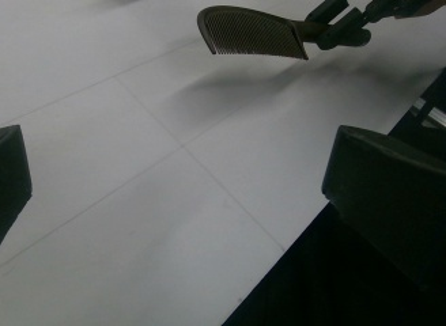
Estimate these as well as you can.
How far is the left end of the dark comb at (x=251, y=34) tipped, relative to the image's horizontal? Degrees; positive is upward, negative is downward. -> 8
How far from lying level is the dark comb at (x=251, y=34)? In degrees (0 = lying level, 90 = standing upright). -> 8°
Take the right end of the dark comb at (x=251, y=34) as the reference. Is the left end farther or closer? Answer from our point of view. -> closer
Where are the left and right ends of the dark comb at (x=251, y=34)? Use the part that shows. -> (x=195, y=27) and (x=312, y=42)
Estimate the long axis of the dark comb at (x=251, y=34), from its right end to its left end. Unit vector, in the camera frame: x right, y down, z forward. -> [-0.80, 0.08, -0.60]
